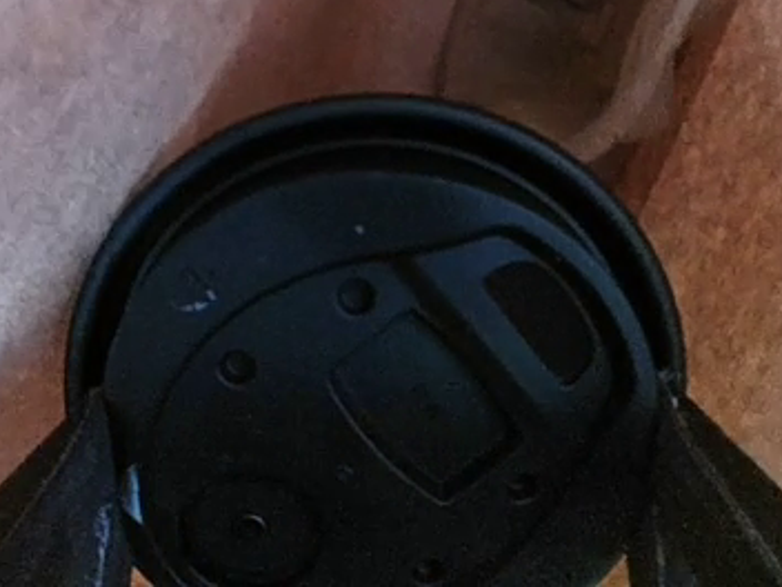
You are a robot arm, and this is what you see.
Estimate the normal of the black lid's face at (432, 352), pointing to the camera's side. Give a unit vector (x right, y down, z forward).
[0.00, 0.08, -1.00]
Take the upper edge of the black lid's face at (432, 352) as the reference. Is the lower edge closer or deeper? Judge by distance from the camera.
deeper
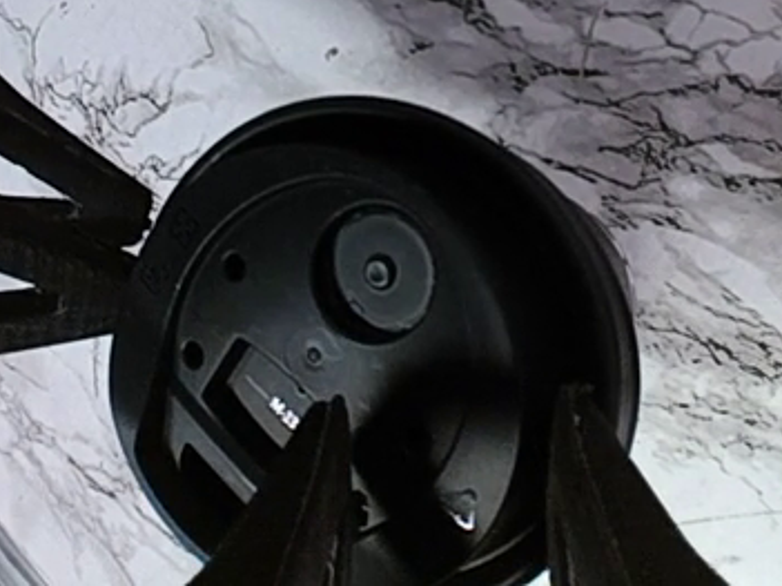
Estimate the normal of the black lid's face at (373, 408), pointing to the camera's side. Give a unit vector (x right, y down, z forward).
[-0.45, 0.08, -0.89]
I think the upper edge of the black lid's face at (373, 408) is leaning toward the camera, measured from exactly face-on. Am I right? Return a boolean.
true
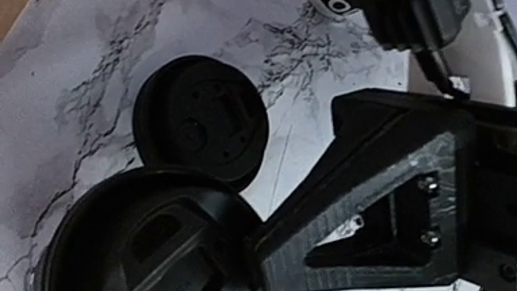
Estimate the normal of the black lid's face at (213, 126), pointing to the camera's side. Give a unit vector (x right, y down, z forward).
[0.61, -0.22, -0.76]
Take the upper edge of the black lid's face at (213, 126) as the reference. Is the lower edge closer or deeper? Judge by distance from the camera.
closer
